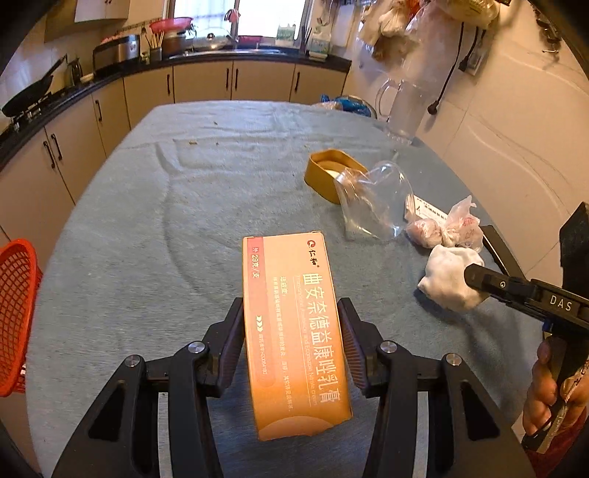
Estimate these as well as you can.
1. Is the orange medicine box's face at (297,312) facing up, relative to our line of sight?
Yes.
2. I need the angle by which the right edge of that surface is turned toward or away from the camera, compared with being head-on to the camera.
Away from the camera by 7 deg.
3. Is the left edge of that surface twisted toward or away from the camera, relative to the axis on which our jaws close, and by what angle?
Toward the camera by 5 deg.
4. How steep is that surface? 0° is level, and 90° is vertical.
8 deg.
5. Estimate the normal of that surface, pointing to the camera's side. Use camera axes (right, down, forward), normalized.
x=0.11, y=-0.54, z=-0.83
